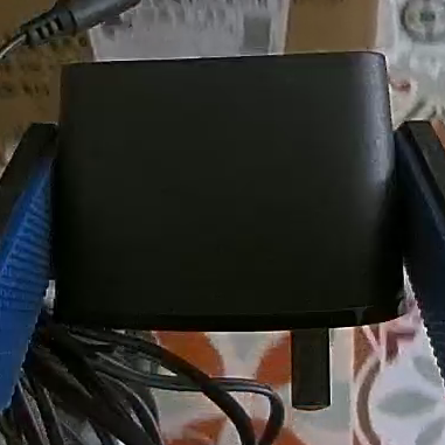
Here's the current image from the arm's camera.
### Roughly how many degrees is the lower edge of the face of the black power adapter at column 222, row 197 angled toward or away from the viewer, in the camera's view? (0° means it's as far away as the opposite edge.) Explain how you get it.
Normal (right, down, forward): x=-0.06, y=0.06, z=-1.00
Result: Away from the viewer by 2 degrees

